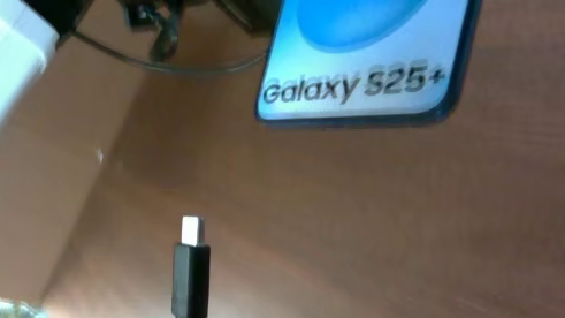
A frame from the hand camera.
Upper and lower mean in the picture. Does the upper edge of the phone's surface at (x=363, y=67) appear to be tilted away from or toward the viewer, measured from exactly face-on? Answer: Away from the viewer.
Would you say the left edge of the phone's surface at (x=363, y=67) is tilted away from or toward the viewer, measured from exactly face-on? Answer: Away from the viewer.
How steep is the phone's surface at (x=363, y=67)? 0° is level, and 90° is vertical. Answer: 10°.
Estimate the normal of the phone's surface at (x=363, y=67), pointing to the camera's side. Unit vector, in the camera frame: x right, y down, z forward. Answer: x=-0.48, y=-0.29, z=-0.83
